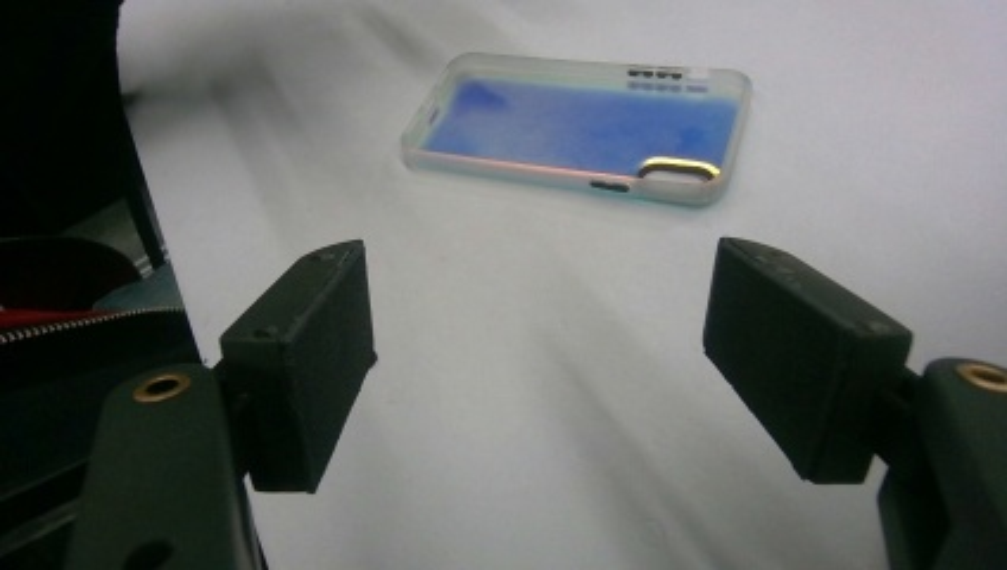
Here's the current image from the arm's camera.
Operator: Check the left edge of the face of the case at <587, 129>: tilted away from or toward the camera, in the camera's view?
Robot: Away from the camera
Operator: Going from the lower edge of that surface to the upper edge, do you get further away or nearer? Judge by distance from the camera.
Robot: Further away
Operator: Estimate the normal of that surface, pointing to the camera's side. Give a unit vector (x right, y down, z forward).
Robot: [-0.22, -0.55, -0.81]
